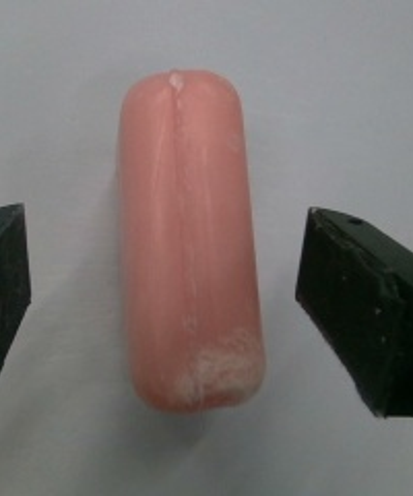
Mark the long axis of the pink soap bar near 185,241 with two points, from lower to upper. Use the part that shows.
193,410 and 176,71
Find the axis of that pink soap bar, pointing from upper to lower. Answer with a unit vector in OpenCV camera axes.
(0.06, 0.98, -0.17)
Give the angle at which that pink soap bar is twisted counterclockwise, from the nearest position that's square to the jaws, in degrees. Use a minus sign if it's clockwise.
2
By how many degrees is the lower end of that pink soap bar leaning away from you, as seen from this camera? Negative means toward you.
-12
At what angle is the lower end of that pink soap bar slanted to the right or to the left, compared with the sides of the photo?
3° to the right
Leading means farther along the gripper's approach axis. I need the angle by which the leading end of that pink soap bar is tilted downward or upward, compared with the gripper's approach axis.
62° upward
